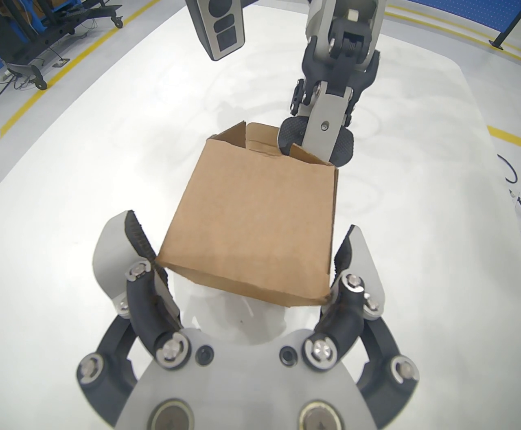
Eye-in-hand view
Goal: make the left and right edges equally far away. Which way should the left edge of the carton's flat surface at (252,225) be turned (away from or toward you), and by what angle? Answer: Turn it 2 deg away from me
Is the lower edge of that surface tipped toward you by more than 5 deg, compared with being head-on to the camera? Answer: Yes
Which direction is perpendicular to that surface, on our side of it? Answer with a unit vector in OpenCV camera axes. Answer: (0.07, -0.46, -0.88)
